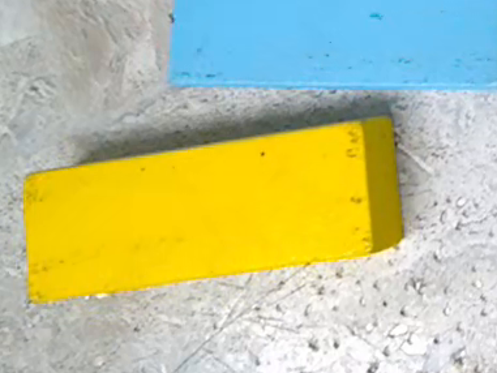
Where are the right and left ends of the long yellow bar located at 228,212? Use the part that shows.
398,183 and 26,248
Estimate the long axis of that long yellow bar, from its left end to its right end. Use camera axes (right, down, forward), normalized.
(0.83, -0.11, -0.54)
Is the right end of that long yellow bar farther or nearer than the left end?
Nearer
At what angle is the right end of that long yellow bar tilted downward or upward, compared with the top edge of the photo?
Upward by 10 degrees
